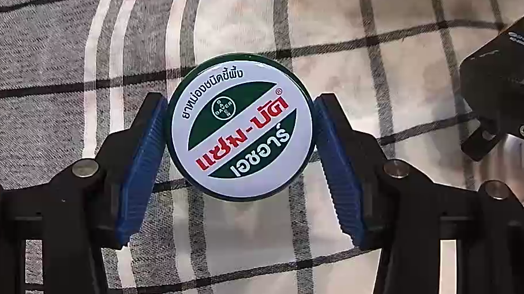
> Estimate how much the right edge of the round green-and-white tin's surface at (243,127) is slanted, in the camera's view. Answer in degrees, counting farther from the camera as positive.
1
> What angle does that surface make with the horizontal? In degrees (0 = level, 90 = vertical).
11 deg
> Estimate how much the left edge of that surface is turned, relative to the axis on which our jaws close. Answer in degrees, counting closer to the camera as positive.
-1
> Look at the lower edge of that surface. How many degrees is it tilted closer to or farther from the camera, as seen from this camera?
Farther by 6 deg
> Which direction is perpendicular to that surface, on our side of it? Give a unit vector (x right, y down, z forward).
(0.06, 0.17, -0.98)
